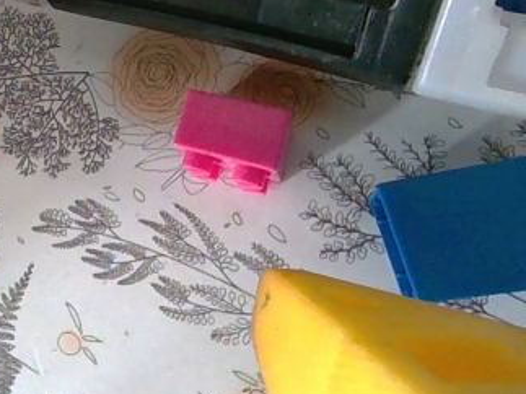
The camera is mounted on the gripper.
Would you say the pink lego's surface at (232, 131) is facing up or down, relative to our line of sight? Up.
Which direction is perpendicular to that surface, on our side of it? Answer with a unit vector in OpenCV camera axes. x=-0.06, y=-0.13, z=-0.99
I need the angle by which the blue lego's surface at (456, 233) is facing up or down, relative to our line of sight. 5° up.
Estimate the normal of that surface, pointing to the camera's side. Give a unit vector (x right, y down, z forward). x=-0.07, y=-0.11, z=-0.99
